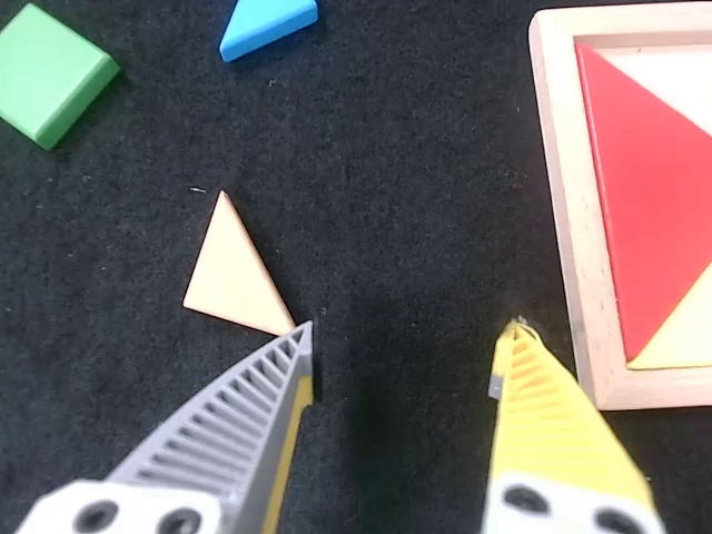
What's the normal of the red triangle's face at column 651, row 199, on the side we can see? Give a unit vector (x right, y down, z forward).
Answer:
x=-0.01, y=-0.19, z=-0.98
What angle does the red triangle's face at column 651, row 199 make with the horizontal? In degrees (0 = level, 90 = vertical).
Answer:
0 deg
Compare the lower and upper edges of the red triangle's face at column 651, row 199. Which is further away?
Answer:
Upper
